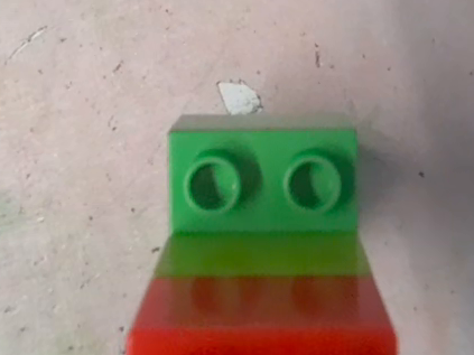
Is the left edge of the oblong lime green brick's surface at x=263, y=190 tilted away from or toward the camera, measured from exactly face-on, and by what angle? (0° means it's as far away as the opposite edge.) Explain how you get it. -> Normal (right, down, forward): (0.00, 0.18, -0.98)
Result: 2° toward.
